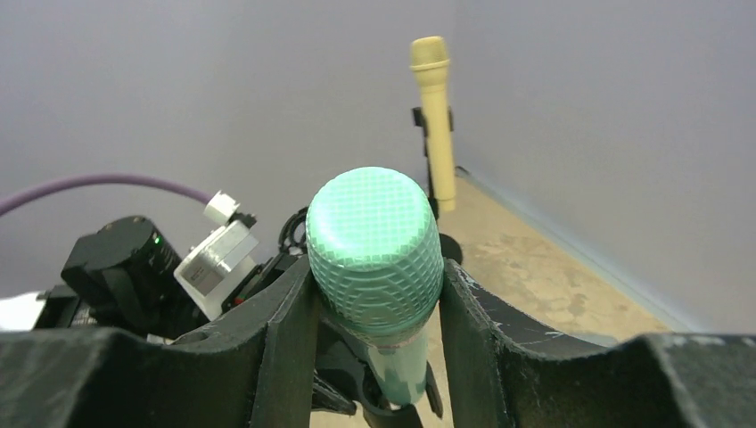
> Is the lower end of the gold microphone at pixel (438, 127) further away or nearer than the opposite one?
Further away
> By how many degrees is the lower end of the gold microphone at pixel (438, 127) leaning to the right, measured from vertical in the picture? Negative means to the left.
6
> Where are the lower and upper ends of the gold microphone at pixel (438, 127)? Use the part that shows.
(447, 211) and (428, 37)
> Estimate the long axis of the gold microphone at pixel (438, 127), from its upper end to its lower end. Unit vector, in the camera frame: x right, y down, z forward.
(0.18, 0.88, 0.44)
